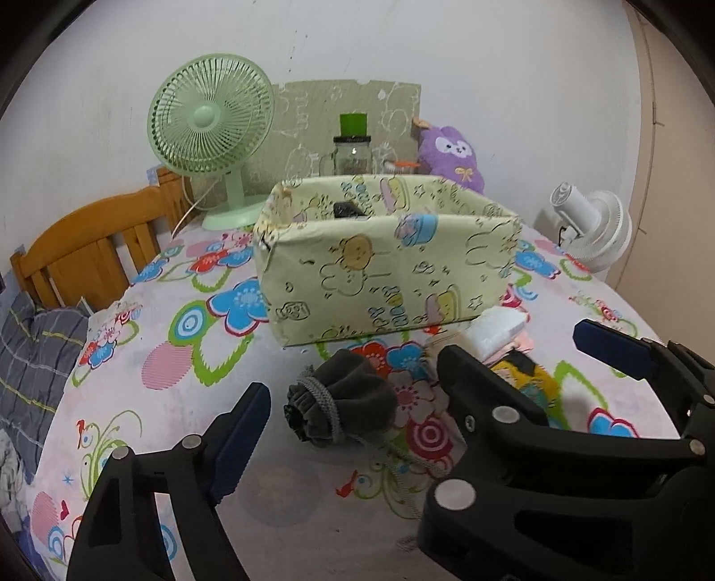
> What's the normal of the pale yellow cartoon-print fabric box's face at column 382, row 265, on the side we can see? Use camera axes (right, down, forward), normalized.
[0.20, 0.56, -0.80]
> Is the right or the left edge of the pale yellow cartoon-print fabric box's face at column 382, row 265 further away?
the right edge
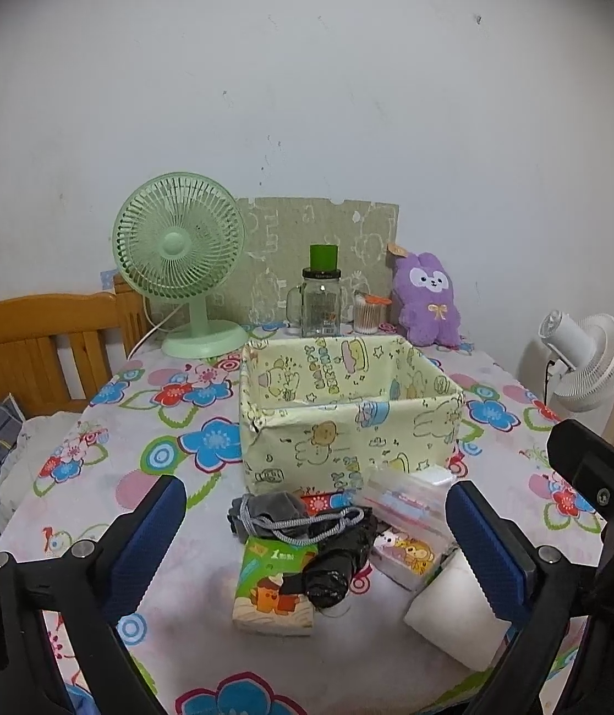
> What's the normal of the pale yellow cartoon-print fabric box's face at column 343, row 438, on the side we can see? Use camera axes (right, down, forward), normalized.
[0.20, 0.40, -0.90]
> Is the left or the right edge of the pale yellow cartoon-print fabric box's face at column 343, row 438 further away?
the right edge
